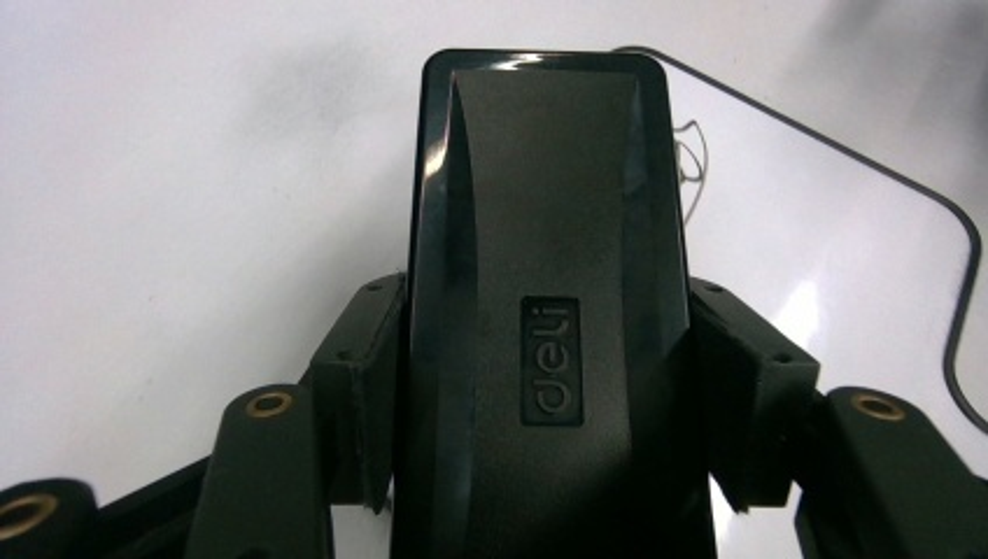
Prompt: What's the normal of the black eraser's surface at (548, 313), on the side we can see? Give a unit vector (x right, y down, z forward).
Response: (0.02, -0.28, -0.96)

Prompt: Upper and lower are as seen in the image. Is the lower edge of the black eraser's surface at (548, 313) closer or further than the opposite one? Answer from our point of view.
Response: Closer

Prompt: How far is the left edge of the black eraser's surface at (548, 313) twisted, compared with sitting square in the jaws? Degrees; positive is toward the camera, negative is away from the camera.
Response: 1

